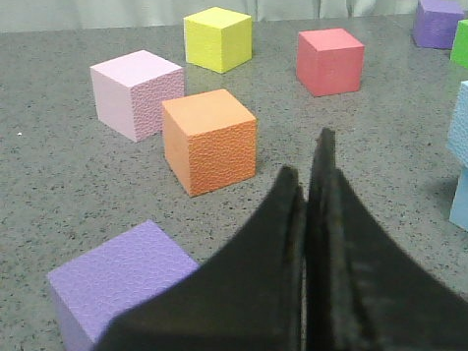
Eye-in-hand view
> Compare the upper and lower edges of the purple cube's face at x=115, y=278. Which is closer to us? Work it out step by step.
Normal (right, down, forward): [-0.02, -0.79, -0.61]
Result: Lower.
